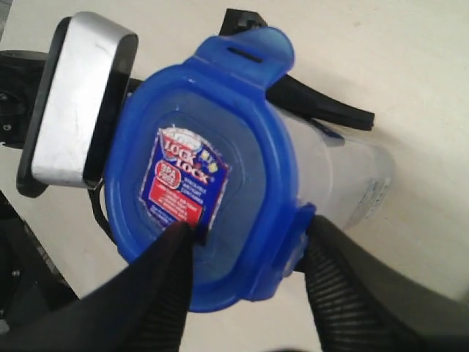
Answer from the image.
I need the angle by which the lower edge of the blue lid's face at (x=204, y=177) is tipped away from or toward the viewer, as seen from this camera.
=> Away from the viewer by 7 deg.
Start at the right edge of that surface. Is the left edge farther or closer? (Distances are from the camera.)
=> Farther.
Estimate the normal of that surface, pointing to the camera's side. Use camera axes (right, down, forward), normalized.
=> [-0.57, 0.09, -0.82]
